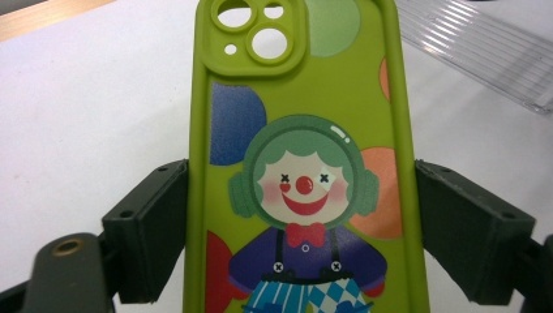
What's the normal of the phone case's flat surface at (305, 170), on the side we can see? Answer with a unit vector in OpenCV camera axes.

(0.00, -0.19, -0.98)

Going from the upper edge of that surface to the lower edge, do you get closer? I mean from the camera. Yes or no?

yes

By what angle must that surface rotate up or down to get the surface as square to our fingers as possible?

turn it 29 degrees down

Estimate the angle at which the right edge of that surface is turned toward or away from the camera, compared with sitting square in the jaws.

0 degrees

